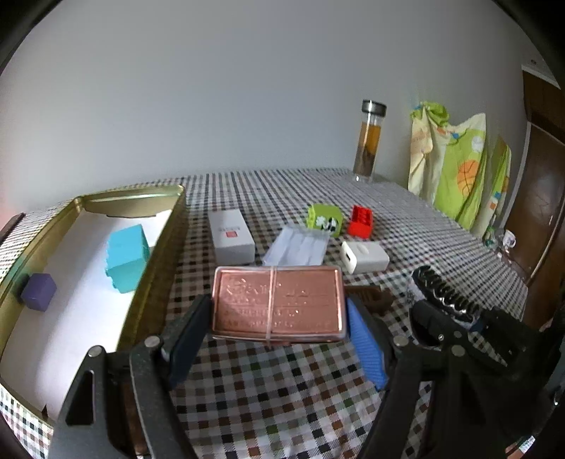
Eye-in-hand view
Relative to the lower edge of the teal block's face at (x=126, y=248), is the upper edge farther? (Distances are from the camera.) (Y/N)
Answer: Y
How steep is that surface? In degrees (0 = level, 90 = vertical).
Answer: 3°.
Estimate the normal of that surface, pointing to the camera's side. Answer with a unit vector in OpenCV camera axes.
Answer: x=0.06, y=-0.83, z=-0.56
